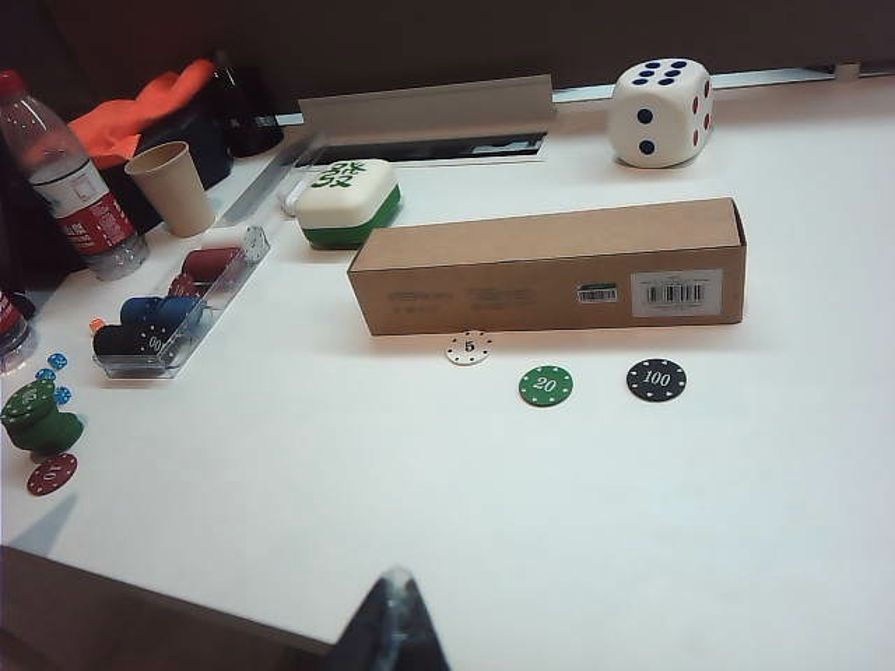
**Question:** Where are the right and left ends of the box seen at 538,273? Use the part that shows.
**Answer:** 745,259 and 349,287

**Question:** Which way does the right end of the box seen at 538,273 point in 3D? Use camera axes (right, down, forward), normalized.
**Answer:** x=0.95, y=-0.04, z=-0.30

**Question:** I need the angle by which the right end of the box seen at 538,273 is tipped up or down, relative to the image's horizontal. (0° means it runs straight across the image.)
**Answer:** 4 deg up

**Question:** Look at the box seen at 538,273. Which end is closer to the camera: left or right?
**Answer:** The right end

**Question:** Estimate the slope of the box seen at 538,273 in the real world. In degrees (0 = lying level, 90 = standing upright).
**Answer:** 0 deg

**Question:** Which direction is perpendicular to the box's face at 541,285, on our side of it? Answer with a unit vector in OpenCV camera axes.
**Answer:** x=-0.22, y=0.64, z=-0.74

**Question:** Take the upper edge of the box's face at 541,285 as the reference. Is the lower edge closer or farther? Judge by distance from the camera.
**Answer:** Farther

